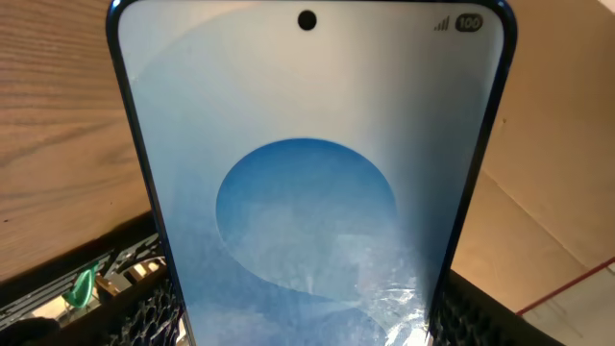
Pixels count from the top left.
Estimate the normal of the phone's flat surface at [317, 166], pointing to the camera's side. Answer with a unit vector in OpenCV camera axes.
x=-0.04, y=0.40, z=-0.91
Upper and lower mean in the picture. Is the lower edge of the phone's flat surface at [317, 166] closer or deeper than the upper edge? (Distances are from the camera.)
Deeper.
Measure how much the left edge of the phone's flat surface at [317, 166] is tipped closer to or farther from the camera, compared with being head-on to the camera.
Farther by 1 degree.
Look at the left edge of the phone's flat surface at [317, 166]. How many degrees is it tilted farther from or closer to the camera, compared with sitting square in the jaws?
Farther by 2 degrees.
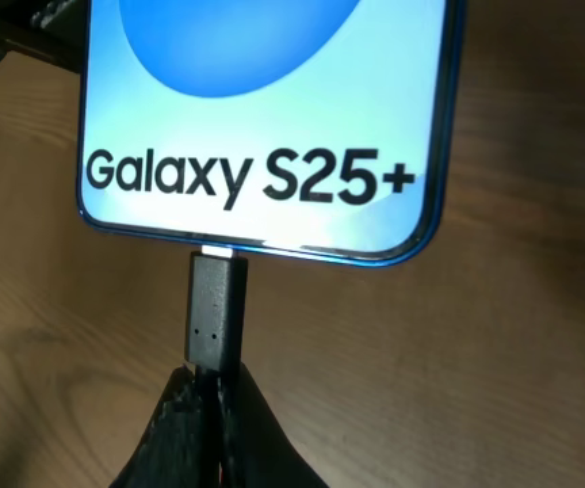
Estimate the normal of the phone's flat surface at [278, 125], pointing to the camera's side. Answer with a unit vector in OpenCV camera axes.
x=-0.24, y=0.04, z=-0.97
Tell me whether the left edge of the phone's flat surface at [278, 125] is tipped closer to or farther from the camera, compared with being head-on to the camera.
Farther.
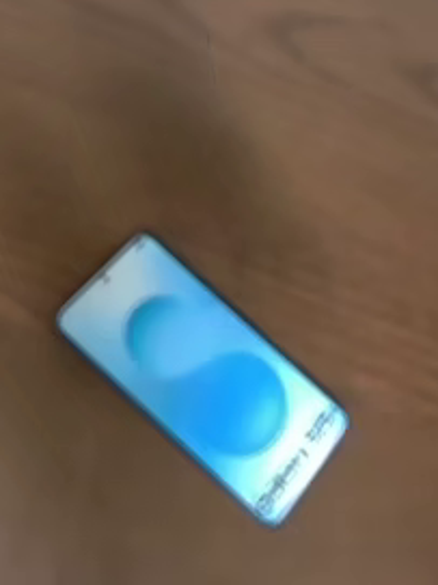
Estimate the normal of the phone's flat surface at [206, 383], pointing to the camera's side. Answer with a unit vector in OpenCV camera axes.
x=0.23, y=-0.27, z=-0.93
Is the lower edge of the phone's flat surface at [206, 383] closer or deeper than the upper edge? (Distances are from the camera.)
Closer.
